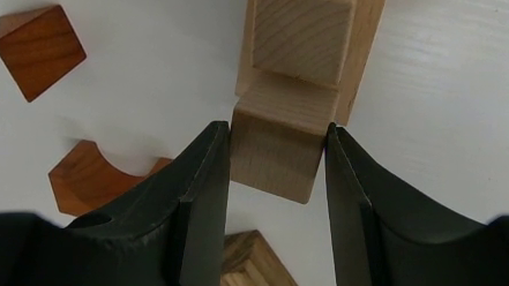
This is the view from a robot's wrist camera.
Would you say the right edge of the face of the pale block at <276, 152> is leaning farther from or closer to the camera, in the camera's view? Closer
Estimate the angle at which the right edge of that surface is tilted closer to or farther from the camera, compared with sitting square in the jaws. Closer by 15 degrees
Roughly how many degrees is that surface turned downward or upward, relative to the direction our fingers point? Up by 22 degrees
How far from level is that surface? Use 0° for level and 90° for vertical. 4 degrees
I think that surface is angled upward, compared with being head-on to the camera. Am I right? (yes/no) No
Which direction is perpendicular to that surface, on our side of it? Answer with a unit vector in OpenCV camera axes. (-0.31, 0.57, -0.77)
